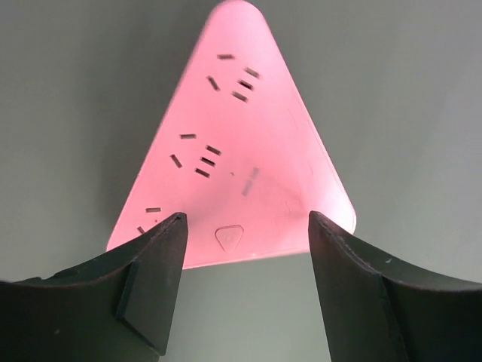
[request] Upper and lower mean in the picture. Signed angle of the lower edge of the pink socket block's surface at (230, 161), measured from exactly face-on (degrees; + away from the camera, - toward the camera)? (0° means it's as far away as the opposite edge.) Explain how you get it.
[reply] Normal (right, down, forward): x=0.06, y=0.26, z=-0.96
Result: 11
